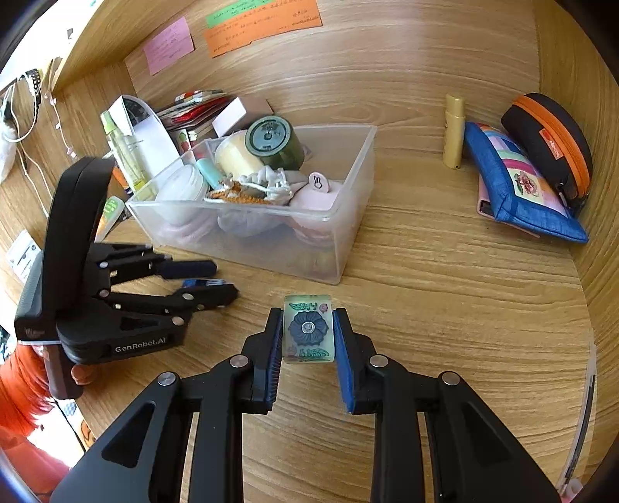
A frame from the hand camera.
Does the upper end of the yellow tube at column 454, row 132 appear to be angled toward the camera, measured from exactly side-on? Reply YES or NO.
YES

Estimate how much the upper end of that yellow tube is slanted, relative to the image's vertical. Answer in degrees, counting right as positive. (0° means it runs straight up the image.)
4

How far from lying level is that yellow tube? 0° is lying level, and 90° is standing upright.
87°.

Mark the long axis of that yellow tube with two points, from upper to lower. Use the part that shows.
column 455, row 95 and column 450, row 168

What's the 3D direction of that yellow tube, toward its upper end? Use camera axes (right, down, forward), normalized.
(-0.21, -0.65, -0.73)

